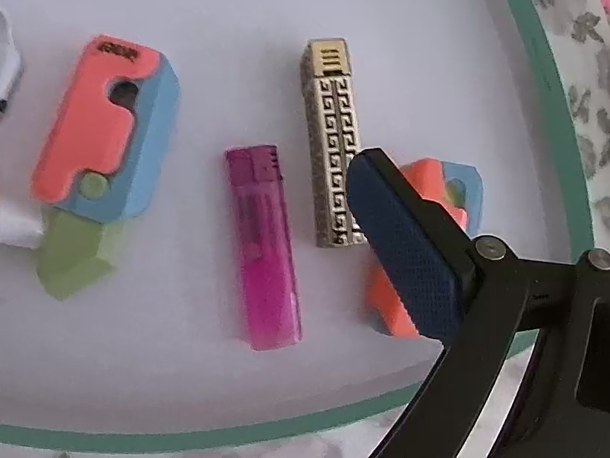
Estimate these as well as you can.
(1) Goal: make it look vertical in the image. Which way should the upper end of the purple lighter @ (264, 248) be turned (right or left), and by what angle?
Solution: turn it right by 5 deg
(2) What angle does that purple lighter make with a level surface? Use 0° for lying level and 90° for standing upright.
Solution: 2 deg
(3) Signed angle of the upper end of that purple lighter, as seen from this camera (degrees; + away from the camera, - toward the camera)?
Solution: -5
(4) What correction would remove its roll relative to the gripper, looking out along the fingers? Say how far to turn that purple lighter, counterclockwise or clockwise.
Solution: turn it clockwise by 5 deg
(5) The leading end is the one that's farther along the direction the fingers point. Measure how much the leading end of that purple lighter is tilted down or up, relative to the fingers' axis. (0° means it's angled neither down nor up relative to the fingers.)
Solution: up by 49 deg
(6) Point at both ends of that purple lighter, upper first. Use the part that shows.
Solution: (253, 145) and (272, 349)
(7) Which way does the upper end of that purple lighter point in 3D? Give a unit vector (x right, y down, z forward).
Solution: [-0.13, -0.99, -0.05]
